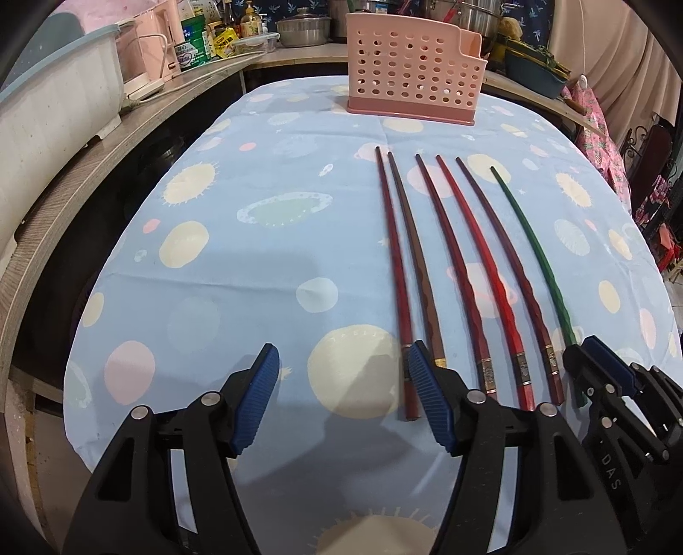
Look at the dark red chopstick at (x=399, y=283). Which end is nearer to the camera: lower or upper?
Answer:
the lower end
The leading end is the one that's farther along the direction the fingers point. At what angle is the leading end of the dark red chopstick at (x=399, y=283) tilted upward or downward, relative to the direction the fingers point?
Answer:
42° upward
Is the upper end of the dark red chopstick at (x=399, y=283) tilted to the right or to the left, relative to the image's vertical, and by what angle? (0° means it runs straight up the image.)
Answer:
7° to the left
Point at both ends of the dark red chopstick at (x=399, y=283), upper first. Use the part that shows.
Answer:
(x=377, y=147) and (x=411, y=420)
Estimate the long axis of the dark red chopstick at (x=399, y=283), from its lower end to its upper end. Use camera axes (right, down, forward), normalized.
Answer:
(0.01, -0.84, 0.54)
